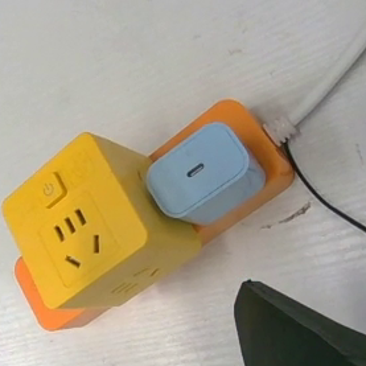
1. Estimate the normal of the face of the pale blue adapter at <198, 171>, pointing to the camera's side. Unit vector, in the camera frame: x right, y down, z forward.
[-0.28, -0.14, -0.95]
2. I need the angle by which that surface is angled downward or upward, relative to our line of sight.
10° up
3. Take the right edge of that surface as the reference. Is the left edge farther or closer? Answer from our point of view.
farther
